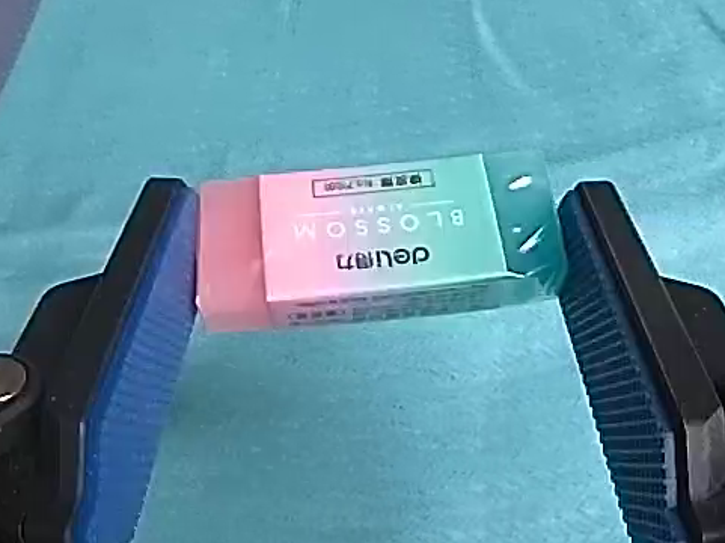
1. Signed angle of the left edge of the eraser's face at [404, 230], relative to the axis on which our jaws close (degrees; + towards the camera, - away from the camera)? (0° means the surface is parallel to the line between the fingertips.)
-1
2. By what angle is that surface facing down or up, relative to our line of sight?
Up by 26°
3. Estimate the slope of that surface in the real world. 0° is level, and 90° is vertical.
17°
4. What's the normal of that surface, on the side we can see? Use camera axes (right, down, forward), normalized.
x=-0.02, y=-0.40, z=-0.91
